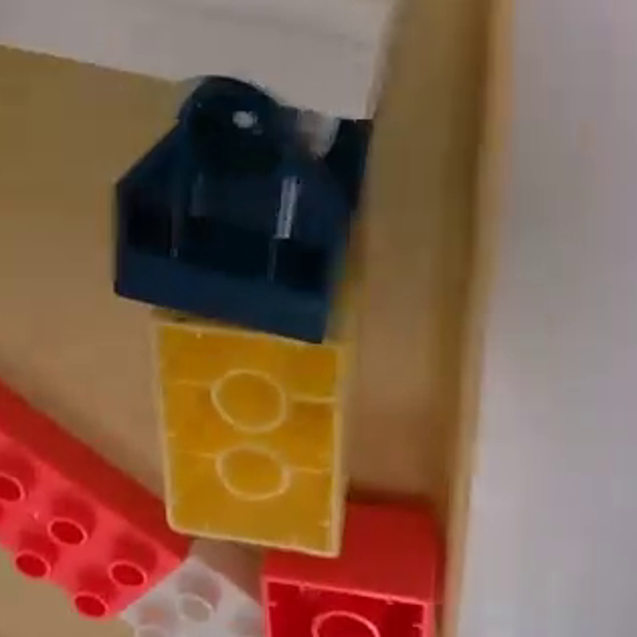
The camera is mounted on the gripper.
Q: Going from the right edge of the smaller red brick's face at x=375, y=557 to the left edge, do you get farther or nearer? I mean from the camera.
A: nearer
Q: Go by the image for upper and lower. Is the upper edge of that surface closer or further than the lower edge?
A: further
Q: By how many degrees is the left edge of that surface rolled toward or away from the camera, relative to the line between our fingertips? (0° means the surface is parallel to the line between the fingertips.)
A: 5 degrees toward the camera
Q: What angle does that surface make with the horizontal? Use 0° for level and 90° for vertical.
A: 89 degrees
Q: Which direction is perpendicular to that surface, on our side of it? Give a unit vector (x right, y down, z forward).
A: [0.08, -0.81, -0.58]
